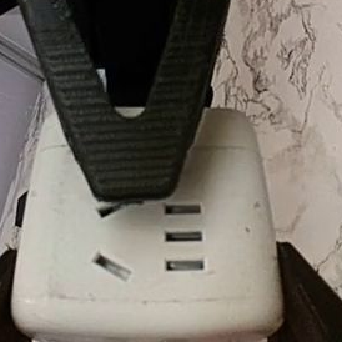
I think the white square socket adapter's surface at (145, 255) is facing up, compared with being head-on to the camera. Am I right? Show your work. Normal (right, down, forward): (0.04, -0.47, -0.88)
Result: Yes
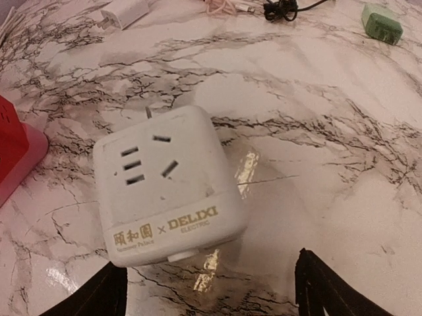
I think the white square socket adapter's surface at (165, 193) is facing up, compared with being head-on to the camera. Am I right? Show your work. Normal (right, down, forward): (-0.13, -0.38, -0.91)
Result: Yes
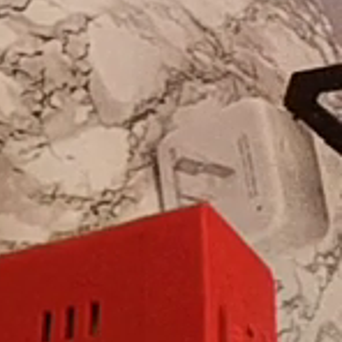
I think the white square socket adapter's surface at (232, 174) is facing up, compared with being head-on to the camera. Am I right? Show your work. Normal (right, down, forward): (-0.53, -0.34, -0.78)
Result: Yes
